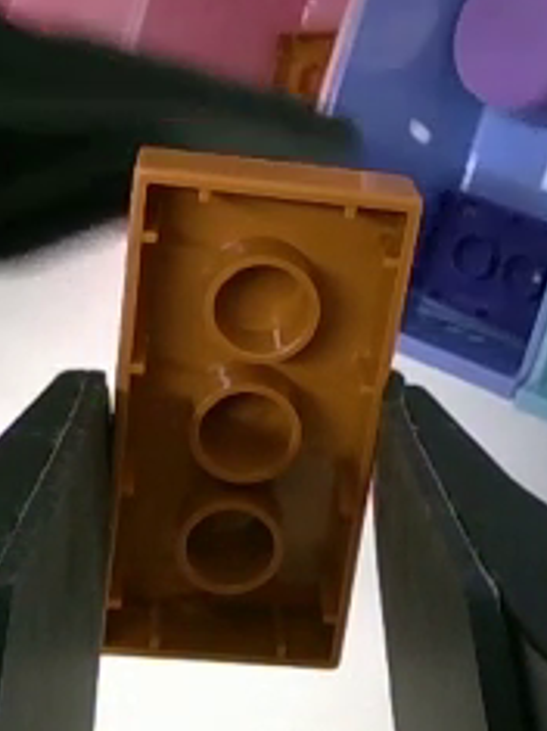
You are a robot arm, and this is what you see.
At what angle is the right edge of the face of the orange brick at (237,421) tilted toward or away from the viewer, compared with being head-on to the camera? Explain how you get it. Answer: Normal (right, down, forward): [0.06, 0.38, -0.92]
Result: away by 2°
